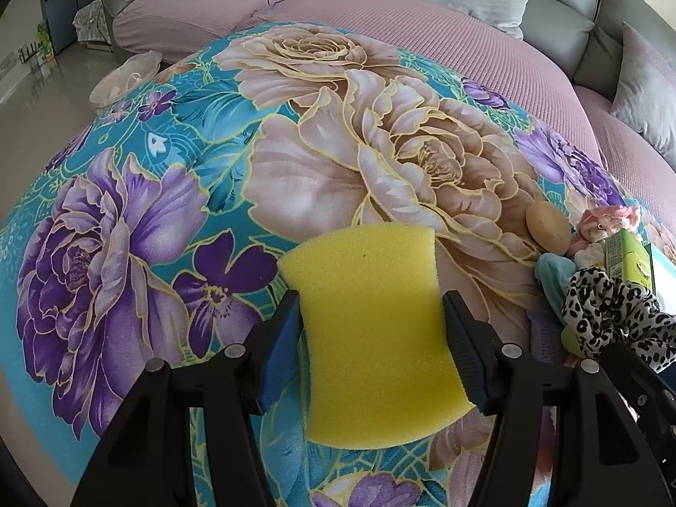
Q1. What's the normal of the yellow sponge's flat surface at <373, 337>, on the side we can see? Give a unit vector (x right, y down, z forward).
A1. (-0.05, -0.35, -0.93)

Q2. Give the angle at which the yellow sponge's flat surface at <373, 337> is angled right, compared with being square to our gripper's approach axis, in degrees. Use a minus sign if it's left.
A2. 3

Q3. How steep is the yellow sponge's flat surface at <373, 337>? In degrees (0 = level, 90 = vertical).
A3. 9 degrees

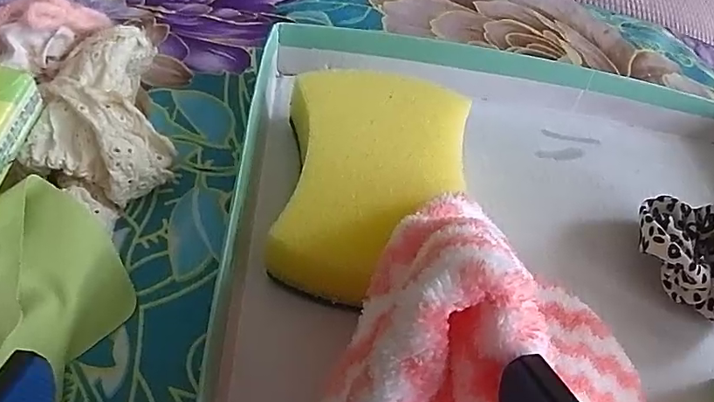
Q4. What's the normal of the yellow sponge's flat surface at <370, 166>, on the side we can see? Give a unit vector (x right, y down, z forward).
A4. (0.14, -0.59, -0.79)

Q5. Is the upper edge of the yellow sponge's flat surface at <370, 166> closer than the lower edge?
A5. No

